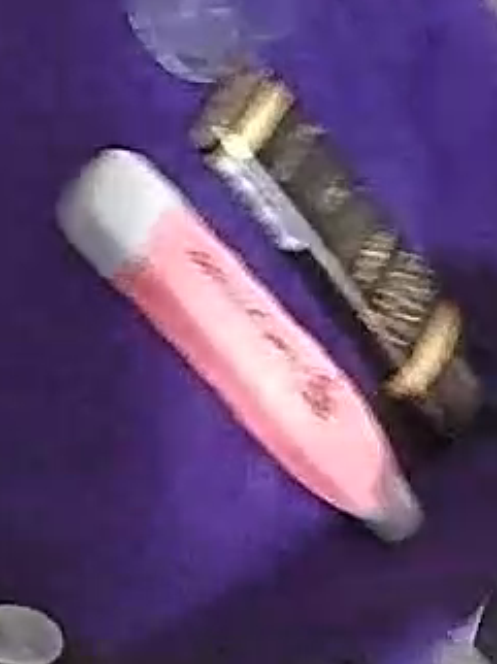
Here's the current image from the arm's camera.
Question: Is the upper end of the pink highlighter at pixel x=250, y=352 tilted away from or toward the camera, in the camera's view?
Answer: Toward.

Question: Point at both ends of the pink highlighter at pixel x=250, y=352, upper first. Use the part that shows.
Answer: x=82, y=172 and x=405, y=539

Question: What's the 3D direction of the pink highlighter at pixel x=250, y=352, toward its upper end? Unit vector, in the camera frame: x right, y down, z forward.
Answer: [-0.66, -0.67, -0.36]

